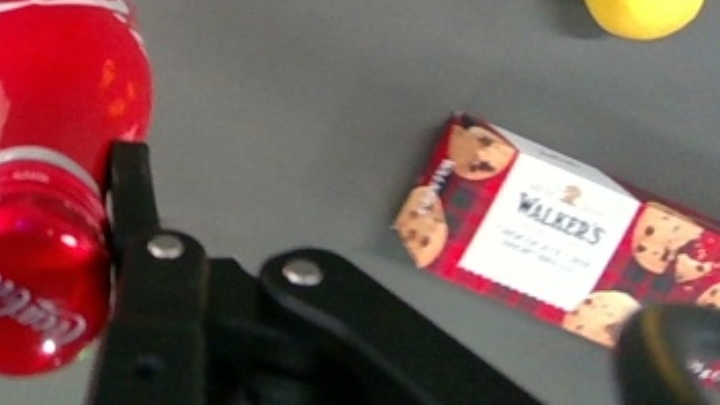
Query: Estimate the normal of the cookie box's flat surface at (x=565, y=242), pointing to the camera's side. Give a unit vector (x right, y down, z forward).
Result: (0.31, 0.46, -0.83)
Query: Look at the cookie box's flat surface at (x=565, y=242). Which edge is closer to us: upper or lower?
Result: The upper edge
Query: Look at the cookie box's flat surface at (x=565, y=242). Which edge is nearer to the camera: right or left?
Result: The left edge
